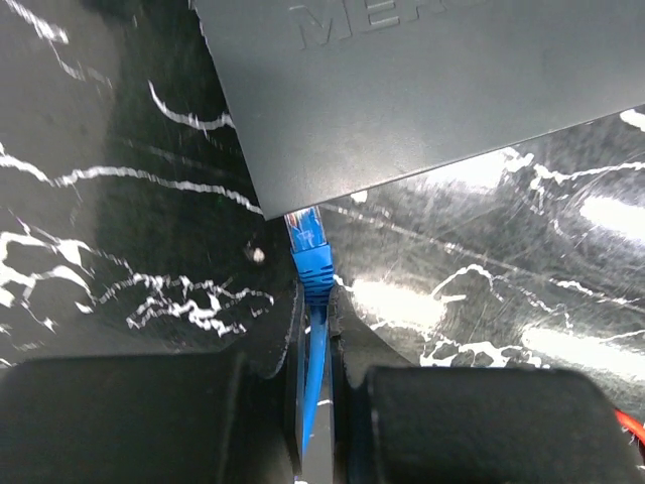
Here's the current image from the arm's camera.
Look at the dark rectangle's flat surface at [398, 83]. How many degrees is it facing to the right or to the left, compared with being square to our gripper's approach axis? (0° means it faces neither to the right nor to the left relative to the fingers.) To the right by 5 degrees
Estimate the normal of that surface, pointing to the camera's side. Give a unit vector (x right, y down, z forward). x=0.07, y=0.15, z=-0.99
